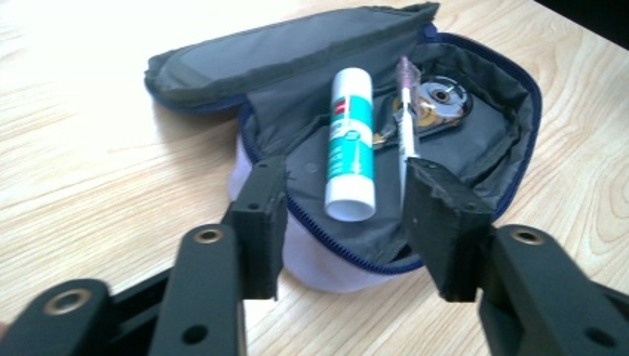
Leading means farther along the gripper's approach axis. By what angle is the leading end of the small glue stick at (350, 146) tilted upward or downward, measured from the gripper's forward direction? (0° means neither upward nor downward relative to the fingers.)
39 deg up
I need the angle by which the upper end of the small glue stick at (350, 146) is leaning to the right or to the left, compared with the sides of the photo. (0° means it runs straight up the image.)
1 deg left
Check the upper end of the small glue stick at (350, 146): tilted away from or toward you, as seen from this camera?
Away
